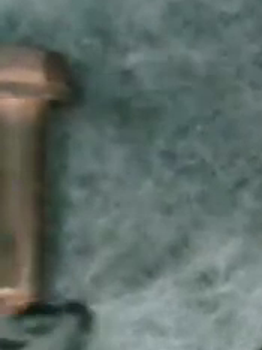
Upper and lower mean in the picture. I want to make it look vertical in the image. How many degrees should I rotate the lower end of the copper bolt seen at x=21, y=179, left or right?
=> turn it right by 2°
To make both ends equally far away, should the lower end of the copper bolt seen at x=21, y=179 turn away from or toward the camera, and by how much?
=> turn it toward the camera by 5°
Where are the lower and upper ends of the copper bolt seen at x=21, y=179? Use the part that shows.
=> x=17, y=313 and x=27, y=47
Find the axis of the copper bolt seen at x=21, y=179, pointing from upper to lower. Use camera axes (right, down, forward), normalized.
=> x=-0.03, y=1.00, z=0.08
